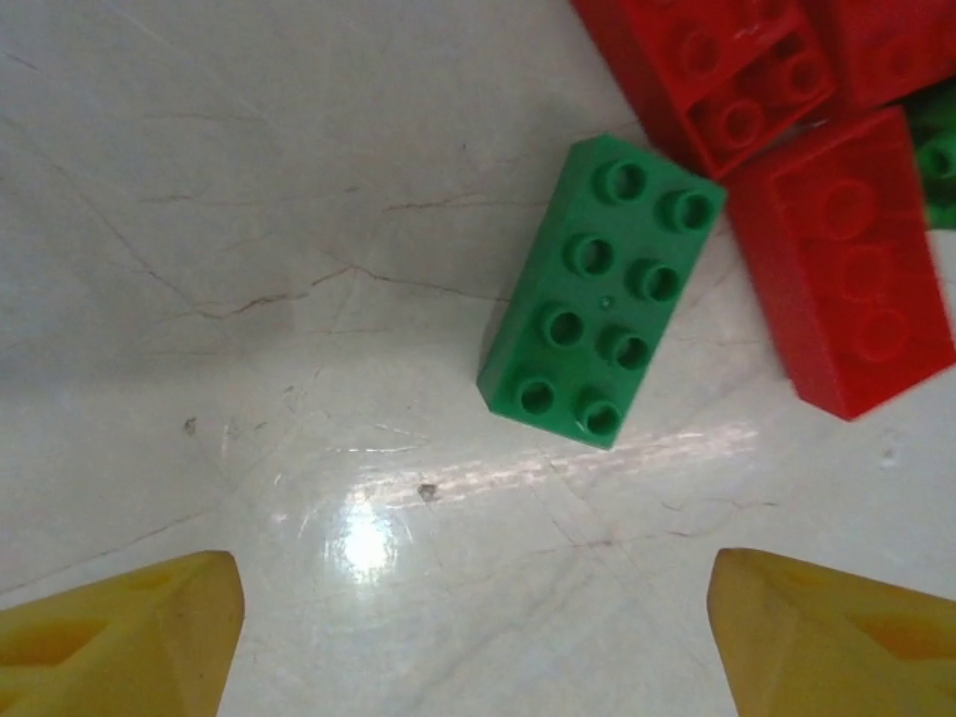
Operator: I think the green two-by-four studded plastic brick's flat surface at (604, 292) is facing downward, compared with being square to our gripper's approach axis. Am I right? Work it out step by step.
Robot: Normal (right, down, forward): [0.14, 0.23, -0.96]
Fingers: [-0.02, -0.44, 0.90]
Result: no
